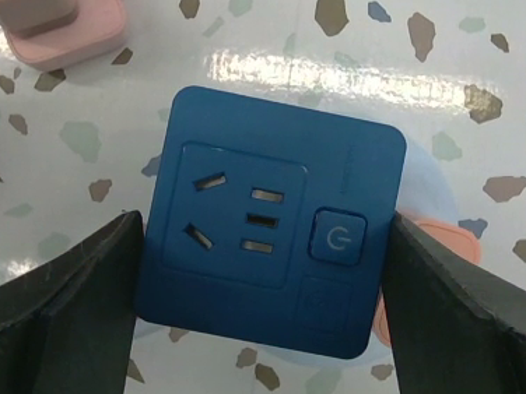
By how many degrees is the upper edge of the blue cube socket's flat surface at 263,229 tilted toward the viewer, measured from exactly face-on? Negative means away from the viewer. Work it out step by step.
Normal (right, down, forward): (0.01, 0.05, -1.00)
Result: 6
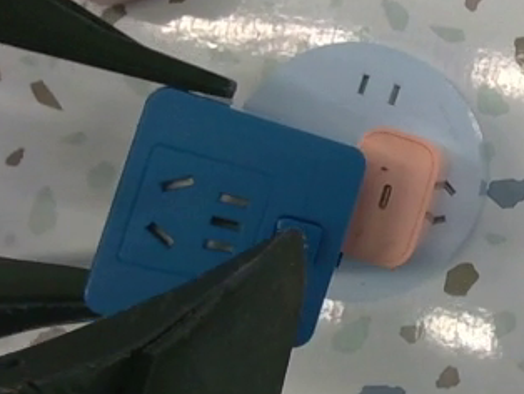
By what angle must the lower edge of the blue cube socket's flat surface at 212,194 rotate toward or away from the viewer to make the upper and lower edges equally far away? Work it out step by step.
Normal (right, down, forward): (0.06, 0.13, -0.99)
Result: Turn it 7 degrees toward the viewer.
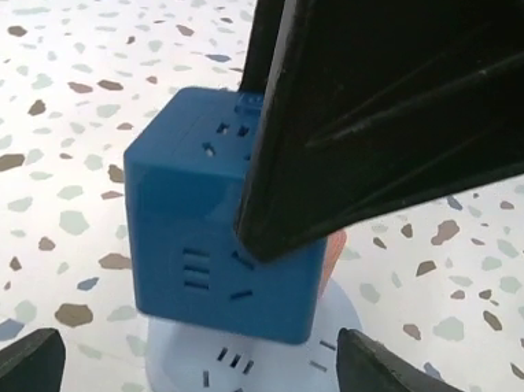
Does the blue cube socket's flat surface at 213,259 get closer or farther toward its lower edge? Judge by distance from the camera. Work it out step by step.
Normal (right, down, forward): (-0.15, 0.43, -0.89)
Result: Farther.
